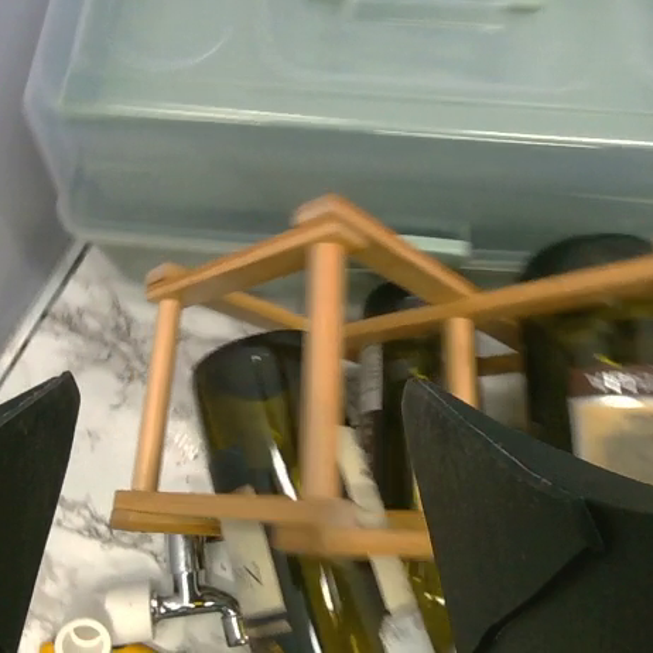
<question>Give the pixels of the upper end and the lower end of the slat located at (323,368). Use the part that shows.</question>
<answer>(326,242) and (319,497)</answer>
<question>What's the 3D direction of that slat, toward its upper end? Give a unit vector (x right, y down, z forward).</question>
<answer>(0.03, -0.97, 0.26)</answer>
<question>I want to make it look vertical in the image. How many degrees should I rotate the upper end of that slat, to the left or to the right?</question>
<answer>turn it to the left by 2°</answer>
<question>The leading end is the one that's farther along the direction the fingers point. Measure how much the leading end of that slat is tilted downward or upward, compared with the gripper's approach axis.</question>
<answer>upward by 25°</answer>
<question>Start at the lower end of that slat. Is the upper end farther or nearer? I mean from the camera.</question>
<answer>farther</answer>
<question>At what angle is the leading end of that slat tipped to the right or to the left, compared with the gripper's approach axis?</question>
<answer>to the right by 4°</answer>
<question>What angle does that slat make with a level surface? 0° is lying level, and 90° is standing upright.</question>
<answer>3°</answer>
